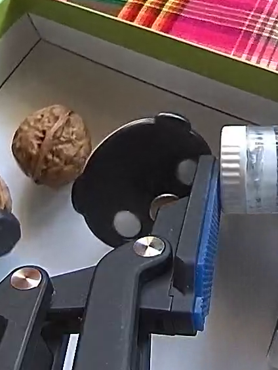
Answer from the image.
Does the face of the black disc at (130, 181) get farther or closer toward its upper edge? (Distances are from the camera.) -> closer
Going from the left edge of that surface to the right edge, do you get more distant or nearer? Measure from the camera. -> more distant
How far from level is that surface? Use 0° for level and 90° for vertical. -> 50 deg
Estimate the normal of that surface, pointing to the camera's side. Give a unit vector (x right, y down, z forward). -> (0.20, 0.36, -0.91)
